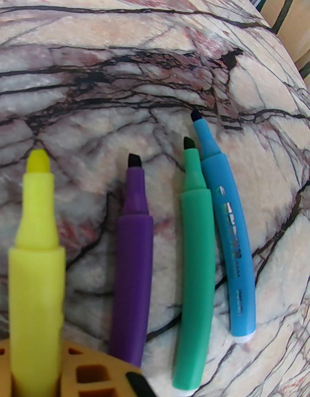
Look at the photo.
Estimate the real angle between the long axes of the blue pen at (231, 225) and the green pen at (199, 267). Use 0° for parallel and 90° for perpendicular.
13 deg

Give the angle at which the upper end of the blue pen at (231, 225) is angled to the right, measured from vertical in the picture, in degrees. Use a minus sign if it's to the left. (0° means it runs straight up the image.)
-11

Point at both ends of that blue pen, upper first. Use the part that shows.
(196, 111) and (239, 343)

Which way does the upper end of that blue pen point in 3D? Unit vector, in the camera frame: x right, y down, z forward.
[-0.27, -0.96, 0.06]

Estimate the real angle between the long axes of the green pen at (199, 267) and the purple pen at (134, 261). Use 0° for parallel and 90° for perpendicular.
3 deg

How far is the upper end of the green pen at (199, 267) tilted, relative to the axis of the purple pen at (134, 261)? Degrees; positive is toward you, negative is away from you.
3

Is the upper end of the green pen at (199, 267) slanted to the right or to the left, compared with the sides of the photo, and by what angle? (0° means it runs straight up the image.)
to the right by 1 deg

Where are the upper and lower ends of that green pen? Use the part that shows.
(187, 137) and (181, 394)

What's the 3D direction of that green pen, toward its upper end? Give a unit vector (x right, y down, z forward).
[-0.08, -0.98, 0.19]

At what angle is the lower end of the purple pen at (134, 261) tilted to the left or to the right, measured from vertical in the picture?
to the left by 2 deg

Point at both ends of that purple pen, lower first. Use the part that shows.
(123, 366) and (132, 153)

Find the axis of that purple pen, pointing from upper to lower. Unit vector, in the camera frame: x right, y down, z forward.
[0.04, 0.97, -0.23]

